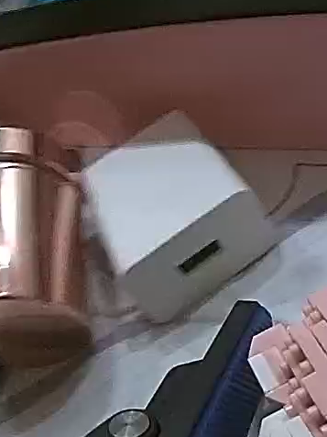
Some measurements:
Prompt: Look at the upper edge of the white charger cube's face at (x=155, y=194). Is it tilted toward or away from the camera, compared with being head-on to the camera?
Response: Away from the camera.

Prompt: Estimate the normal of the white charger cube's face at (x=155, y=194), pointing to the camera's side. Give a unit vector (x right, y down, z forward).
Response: [-0.43, -0.64, -0.63]

